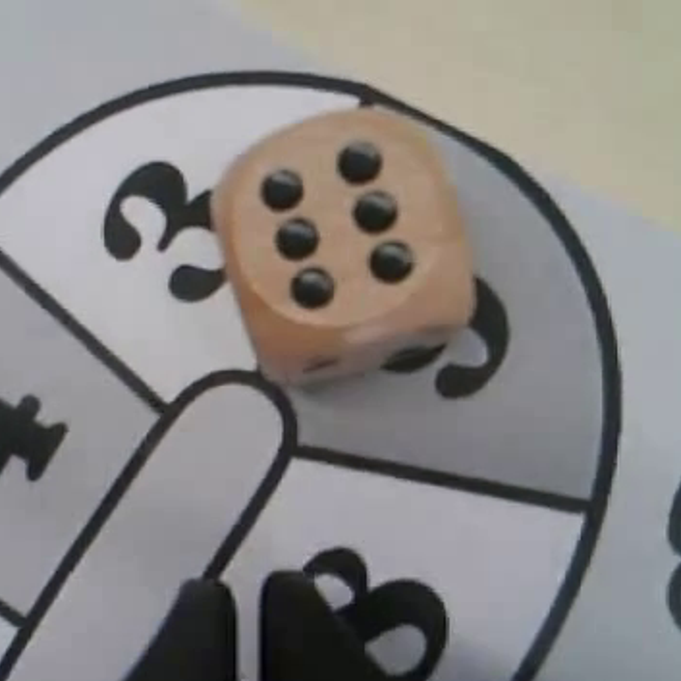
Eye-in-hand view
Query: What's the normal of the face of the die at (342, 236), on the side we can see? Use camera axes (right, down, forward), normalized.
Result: [0.00, -0.15, -0.99]
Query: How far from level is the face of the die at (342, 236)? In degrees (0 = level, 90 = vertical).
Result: 2°
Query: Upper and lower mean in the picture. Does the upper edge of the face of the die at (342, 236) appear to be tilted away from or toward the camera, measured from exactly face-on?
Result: away
